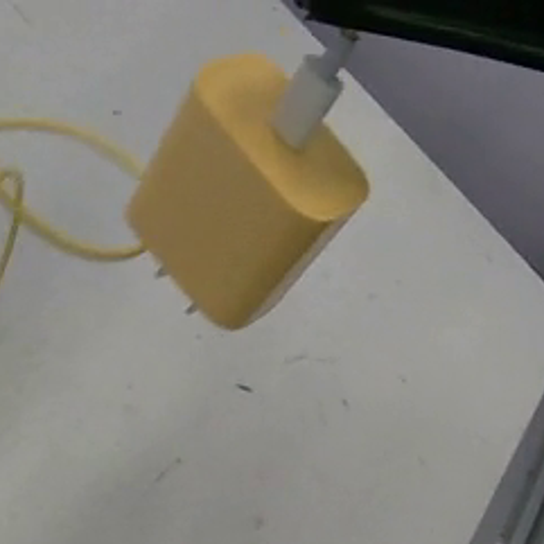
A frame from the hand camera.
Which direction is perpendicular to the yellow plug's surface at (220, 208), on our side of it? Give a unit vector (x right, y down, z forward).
[-0.51, 0.33, -0.80]

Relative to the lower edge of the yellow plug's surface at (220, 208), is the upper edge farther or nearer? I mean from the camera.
nearer

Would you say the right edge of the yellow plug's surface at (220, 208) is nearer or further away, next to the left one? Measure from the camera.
nearer

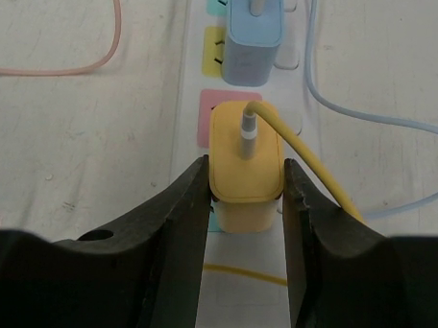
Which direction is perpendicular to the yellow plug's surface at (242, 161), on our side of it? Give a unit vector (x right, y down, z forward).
[-0.07, -0.22, -0.97]

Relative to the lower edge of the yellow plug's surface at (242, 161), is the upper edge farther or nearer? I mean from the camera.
farther

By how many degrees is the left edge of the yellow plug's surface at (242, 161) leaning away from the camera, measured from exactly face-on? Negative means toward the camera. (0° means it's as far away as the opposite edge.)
1

